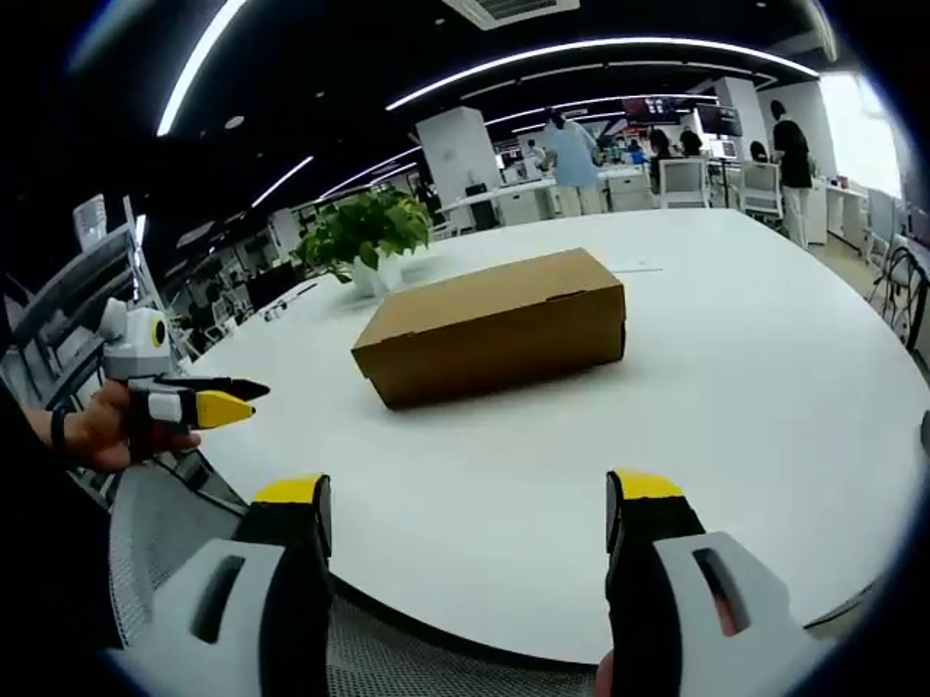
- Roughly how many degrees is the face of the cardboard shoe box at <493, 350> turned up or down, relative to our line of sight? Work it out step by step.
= Normal (right, down, forward): (-0.06, 0.55, -0.83)
Result: 34° down.
